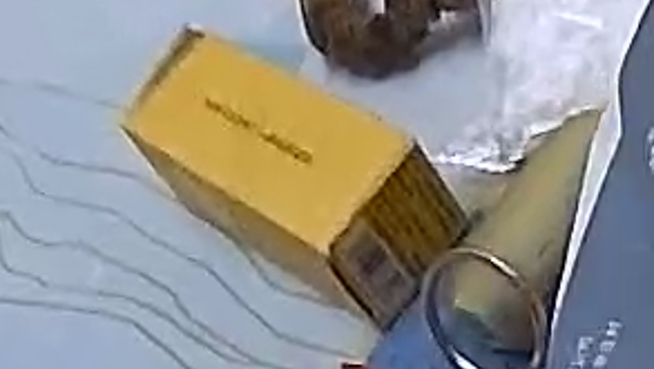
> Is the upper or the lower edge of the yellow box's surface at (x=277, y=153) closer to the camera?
lower
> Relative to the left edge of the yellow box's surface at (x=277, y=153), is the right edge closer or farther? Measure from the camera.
closer
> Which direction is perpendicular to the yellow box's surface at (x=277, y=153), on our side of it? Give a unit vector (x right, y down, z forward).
x=-0.44, y=-0.52, z=-0.73
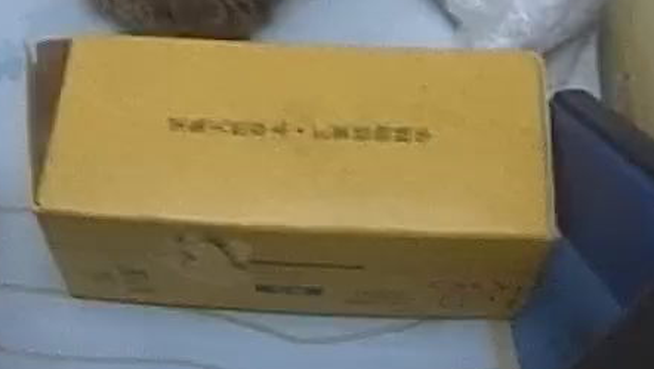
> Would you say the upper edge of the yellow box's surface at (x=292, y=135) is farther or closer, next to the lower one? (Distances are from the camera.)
farther
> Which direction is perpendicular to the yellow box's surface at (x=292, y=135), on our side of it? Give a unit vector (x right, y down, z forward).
x=0.03, y=-0.41, z=-0.91
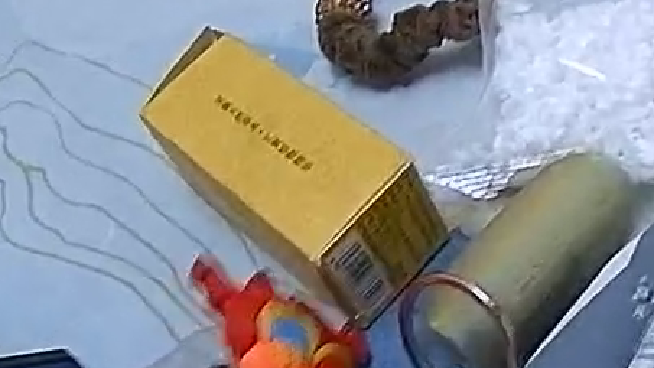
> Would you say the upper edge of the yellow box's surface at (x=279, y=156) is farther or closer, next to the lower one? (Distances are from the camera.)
farther
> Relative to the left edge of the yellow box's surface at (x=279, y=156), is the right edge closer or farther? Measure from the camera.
closer
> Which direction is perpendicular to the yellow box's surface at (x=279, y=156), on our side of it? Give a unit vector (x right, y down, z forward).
x=-0.36, y=-0.53, z=-0.77
